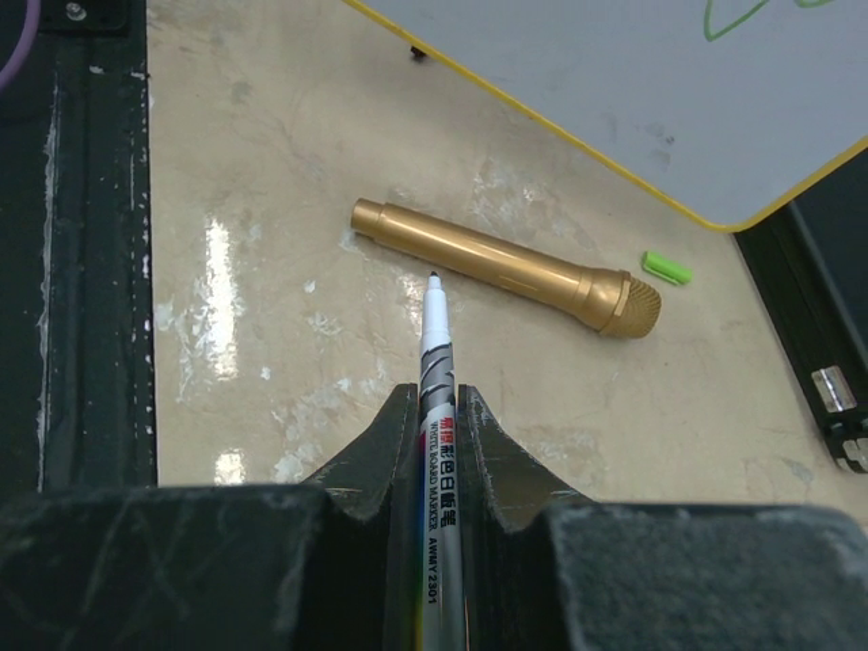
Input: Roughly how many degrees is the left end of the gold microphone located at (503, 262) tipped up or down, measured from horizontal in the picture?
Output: 20 deg up
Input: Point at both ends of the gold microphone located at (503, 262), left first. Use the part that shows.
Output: (353, 209) and (657, 318)
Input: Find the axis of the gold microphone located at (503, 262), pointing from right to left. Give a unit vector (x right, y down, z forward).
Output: [-0.94, -0.34, 0.08]
